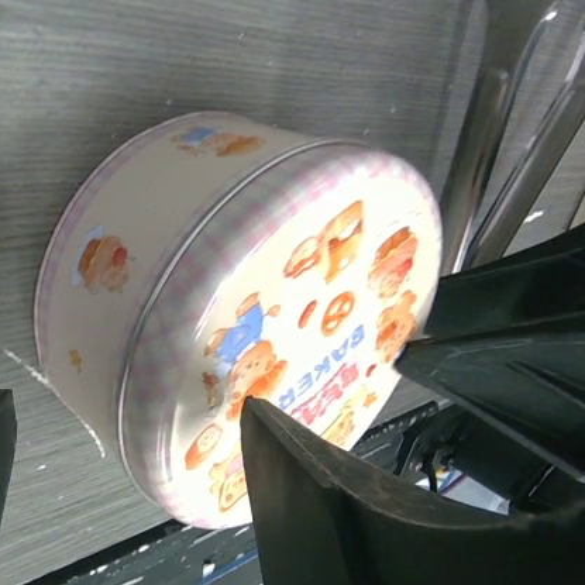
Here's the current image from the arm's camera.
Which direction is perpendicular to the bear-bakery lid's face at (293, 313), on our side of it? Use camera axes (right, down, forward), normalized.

x=0.74, y=0.37, z=-0.56

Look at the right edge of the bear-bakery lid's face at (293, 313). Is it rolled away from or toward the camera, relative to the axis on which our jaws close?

Away

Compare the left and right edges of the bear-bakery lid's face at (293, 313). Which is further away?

Right

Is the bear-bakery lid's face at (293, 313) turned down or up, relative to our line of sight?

Down

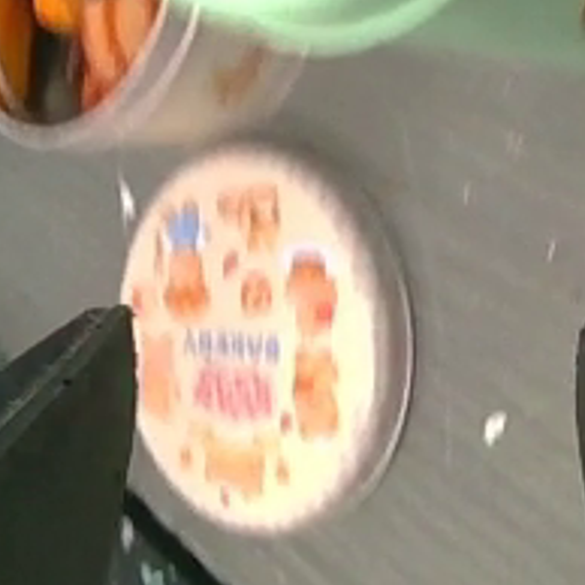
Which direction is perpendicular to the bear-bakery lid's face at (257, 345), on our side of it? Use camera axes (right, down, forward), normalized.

x=-0.70, y=0.05, z=-0.71

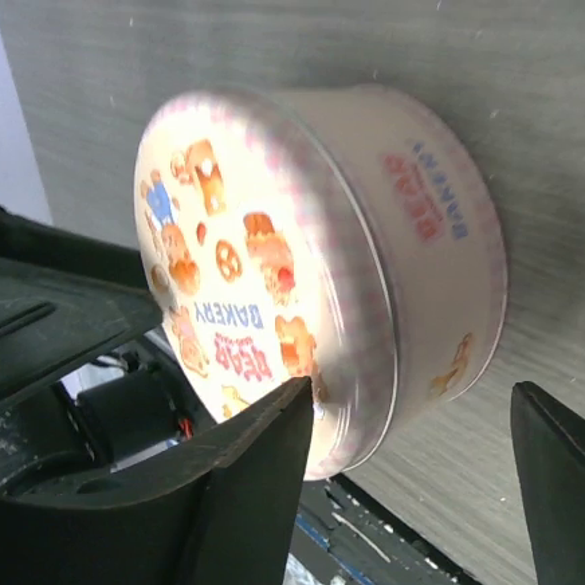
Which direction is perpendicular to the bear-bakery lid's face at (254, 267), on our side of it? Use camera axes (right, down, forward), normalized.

x=-0.79, y=0.27, z=-0.55

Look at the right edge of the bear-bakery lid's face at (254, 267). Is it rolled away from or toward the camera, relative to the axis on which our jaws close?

Toward

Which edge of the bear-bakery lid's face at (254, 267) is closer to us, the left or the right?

Right

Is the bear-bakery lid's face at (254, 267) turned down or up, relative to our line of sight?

Down

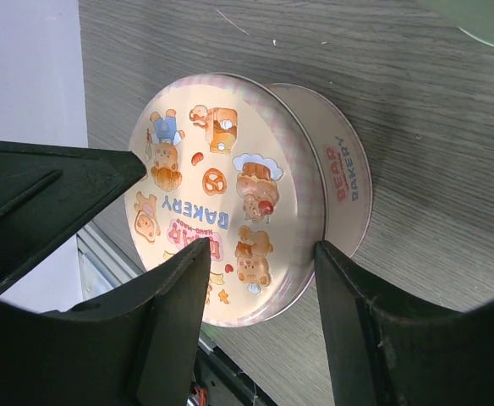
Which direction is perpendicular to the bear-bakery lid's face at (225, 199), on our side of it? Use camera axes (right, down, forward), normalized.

x=-0.59, y=0.13, z=-0.79

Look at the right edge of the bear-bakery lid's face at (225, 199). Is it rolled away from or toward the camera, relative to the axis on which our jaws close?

Toward

